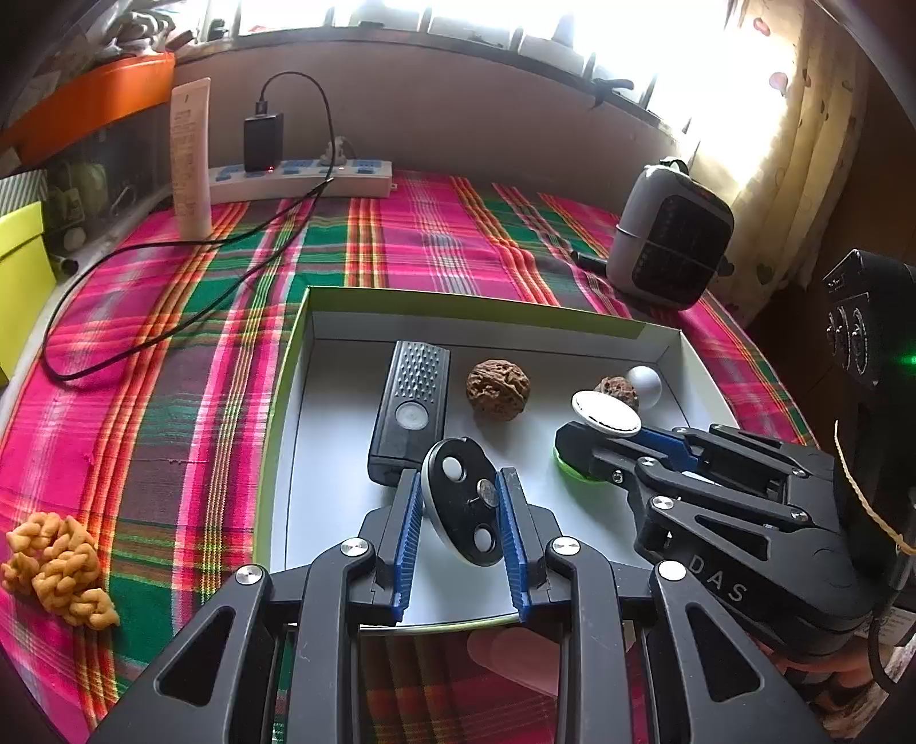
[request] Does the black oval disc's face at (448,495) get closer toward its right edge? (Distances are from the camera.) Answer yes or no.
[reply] No
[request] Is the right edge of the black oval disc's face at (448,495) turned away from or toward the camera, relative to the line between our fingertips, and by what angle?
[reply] 35 degrees away from the camera
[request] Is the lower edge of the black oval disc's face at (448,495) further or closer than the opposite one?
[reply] Closer
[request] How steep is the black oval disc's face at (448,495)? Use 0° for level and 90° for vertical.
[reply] 24 degrees
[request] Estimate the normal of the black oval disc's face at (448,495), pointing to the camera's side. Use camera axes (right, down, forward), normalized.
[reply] x=0.59, y=-0.51, z=-0.63
